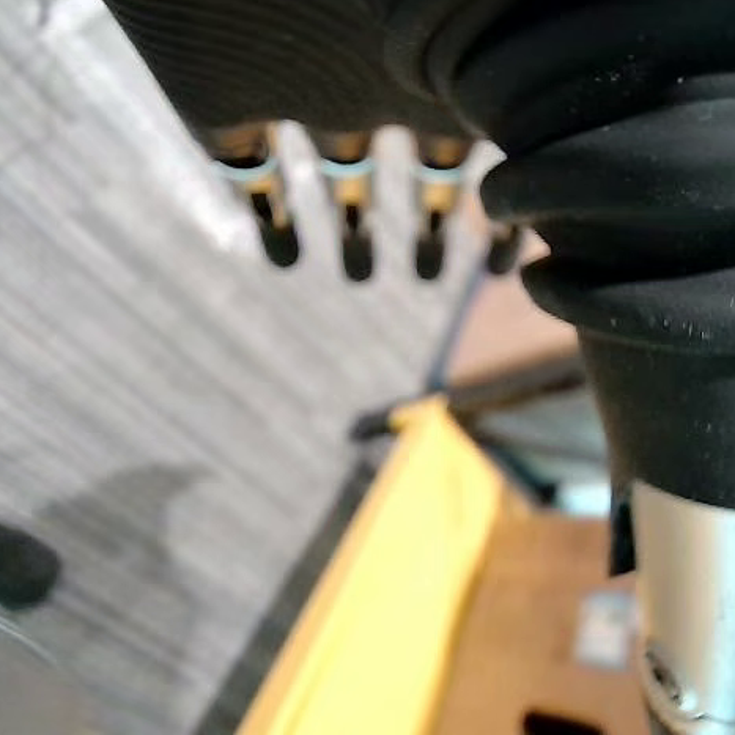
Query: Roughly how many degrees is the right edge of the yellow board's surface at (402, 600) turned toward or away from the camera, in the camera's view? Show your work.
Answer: Normal (right, down, forward): x=0.56, y=-0.28, z=-0.78
Result: 38° away
